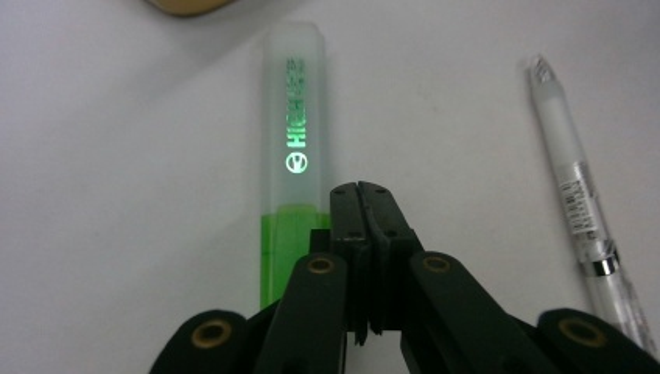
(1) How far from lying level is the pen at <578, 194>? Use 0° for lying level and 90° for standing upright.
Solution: 1 degree
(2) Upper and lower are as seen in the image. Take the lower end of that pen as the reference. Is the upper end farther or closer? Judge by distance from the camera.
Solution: farther
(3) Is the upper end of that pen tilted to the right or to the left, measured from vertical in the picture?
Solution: left
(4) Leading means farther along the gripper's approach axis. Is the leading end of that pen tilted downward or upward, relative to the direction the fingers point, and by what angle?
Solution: up by 53 degrees
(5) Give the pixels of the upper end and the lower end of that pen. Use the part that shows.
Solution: <534, 58> and <632, 353>
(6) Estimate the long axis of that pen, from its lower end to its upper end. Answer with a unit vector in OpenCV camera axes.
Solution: [-0.07, -0.94, 0.33]
